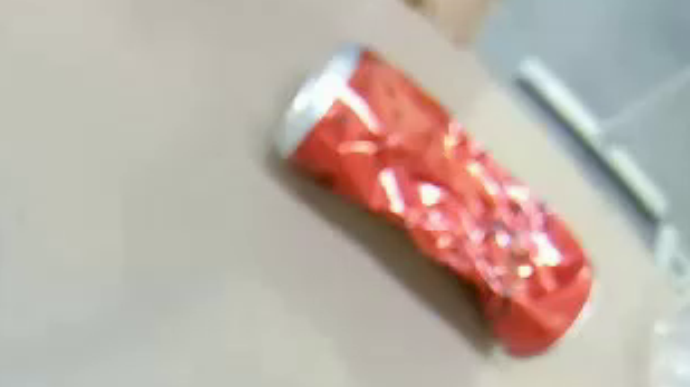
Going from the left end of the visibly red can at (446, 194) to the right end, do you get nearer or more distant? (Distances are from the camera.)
more distant

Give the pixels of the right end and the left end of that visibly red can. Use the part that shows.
(573, 323) and (309, 77)

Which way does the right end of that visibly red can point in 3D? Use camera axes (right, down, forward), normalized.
[0.76, 0.62, 0.18]

